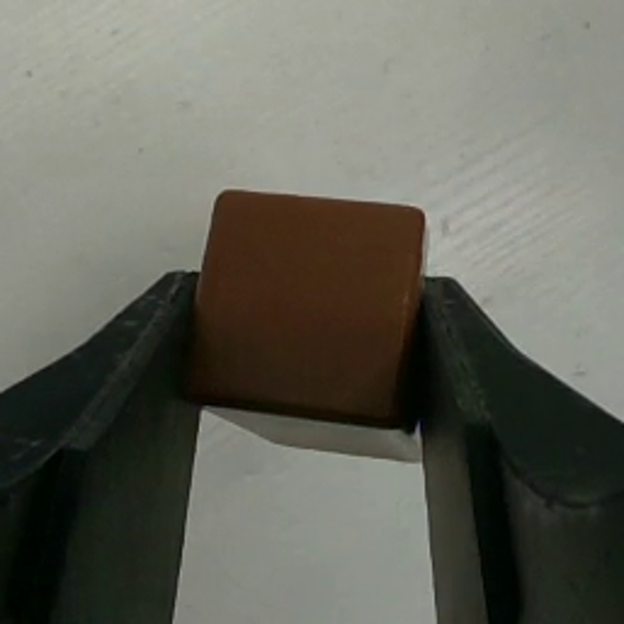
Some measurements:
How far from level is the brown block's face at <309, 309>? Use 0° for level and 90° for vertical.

25°

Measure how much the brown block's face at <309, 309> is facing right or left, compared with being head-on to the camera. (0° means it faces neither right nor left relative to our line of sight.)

9° left

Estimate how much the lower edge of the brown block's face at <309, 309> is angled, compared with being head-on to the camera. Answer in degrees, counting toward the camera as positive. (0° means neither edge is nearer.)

7

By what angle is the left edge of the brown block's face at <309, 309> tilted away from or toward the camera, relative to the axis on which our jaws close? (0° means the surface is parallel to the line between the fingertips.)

7° away from the camera

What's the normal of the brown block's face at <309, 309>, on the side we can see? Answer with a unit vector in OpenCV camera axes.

[-0.15, -0.12, -0.98]

